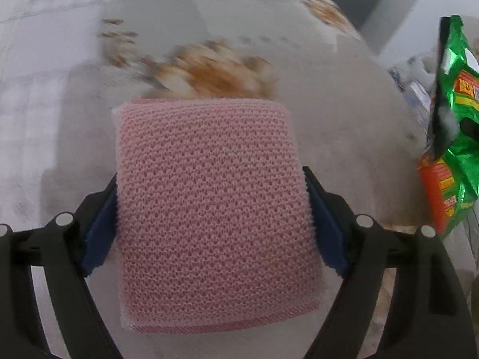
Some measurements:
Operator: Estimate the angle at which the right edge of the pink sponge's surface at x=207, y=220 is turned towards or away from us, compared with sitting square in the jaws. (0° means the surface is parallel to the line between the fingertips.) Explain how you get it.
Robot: Normal (right, down, forward): (0.19, -0.14, -0.97)
Line between the fingertips: (0.99, -0.01, 0.13)
Result: away by 4°
